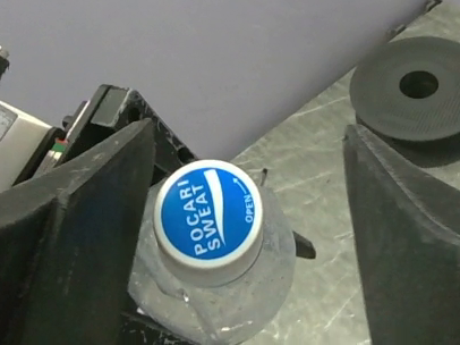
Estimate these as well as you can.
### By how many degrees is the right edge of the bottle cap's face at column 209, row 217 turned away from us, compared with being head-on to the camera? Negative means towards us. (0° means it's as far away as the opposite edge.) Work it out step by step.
Normal (right, down, forward): [0.01, -0.22, -0.97]
Result: -2

